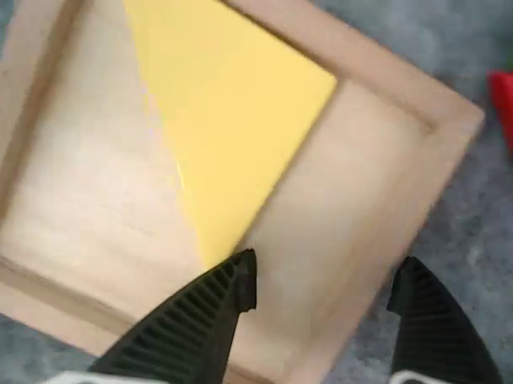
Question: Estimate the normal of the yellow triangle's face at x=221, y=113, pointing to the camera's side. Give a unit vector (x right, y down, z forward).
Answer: x=-0.06, y=0.22, z=-0.97

